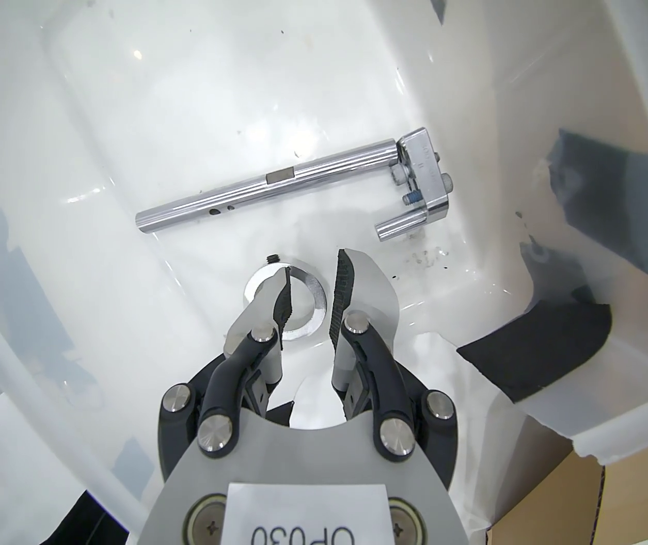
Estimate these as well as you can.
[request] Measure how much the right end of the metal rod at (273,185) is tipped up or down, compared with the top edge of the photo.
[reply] up by 16 degrees
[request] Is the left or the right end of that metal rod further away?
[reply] the left end
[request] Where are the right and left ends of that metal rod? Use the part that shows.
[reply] (397,151) and (136,224)
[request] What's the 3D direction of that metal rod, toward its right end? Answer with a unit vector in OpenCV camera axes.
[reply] x=0.96, y=-0.19, z=-0.19
